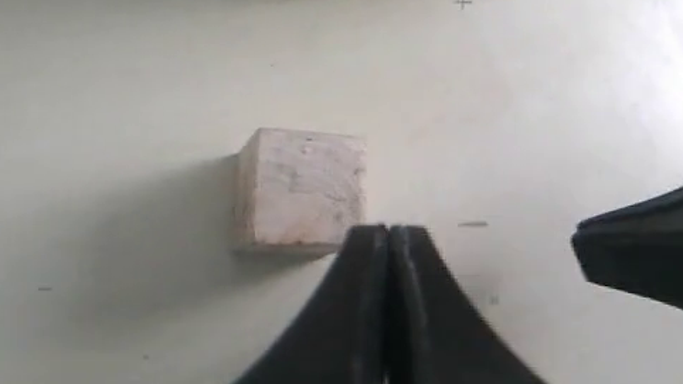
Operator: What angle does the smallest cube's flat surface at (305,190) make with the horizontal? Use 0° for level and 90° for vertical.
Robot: 1 degree
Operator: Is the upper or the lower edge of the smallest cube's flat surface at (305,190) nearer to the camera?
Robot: the lower edge
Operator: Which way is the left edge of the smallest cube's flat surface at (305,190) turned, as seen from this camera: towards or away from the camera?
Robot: towards the camera
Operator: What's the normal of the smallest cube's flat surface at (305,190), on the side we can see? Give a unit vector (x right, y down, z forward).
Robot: x=0.29, y=-0.17, z=-0.94
